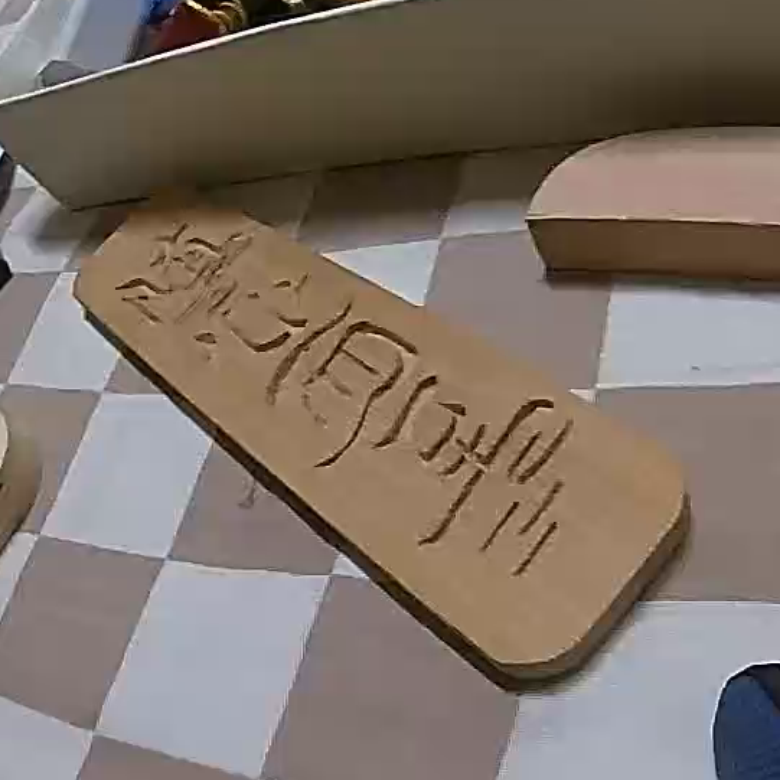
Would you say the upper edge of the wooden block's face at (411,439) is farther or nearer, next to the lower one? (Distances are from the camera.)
farther
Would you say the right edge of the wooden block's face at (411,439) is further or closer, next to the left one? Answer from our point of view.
closer
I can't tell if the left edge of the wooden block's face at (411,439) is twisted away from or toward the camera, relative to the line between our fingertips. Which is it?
away from the camera
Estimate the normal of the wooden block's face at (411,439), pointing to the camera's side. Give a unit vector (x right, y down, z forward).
x=-0.40, y=-0.52, z=-0.75
